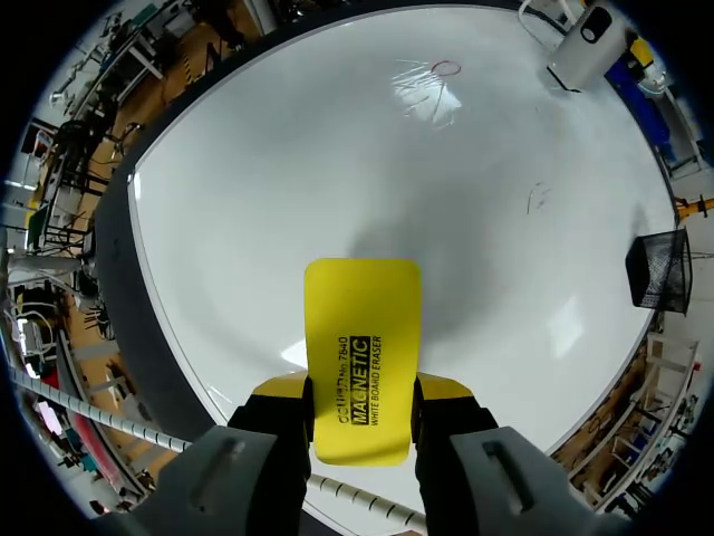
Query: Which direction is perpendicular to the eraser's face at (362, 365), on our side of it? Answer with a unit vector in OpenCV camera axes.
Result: [-0.02, -0.04, -1.00]
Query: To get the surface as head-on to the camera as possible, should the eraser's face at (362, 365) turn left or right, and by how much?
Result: 0°
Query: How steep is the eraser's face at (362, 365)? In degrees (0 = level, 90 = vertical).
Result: 3°
